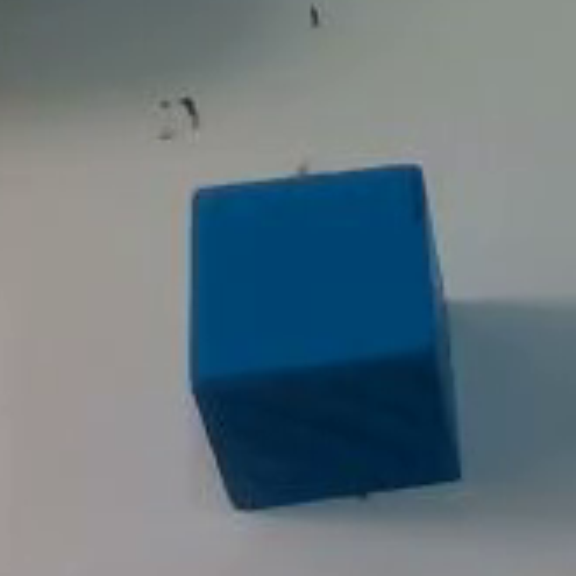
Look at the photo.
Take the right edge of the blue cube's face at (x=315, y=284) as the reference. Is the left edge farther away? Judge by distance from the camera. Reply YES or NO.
YES
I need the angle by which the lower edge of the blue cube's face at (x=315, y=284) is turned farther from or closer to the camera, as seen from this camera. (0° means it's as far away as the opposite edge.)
39° closer to the camera
